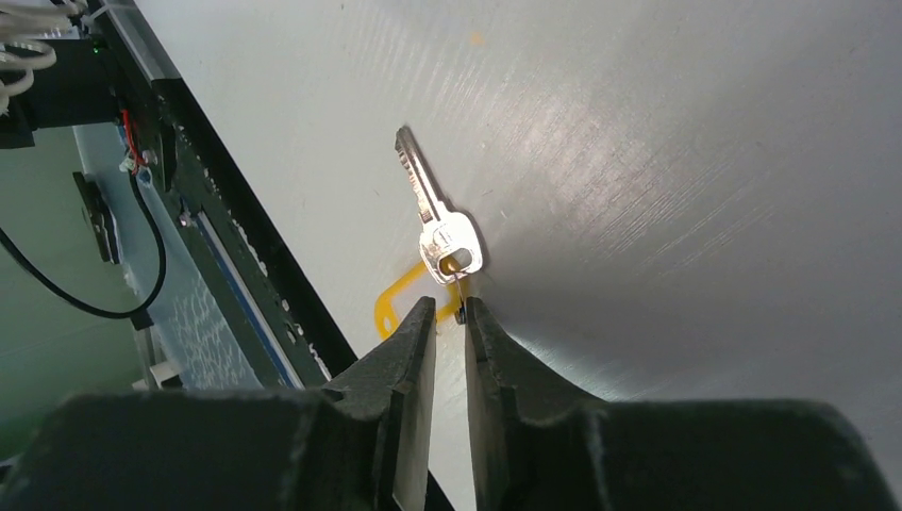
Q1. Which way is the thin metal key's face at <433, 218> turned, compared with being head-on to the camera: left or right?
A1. Left

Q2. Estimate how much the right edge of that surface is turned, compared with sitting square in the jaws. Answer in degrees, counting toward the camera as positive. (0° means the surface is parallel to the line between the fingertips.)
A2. 39

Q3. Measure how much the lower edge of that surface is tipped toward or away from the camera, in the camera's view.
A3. 6 deg away

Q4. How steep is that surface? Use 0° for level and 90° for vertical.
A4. 11 deg

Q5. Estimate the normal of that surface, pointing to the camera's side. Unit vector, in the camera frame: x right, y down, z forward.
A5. [-0.63, 0.15, -0.76]

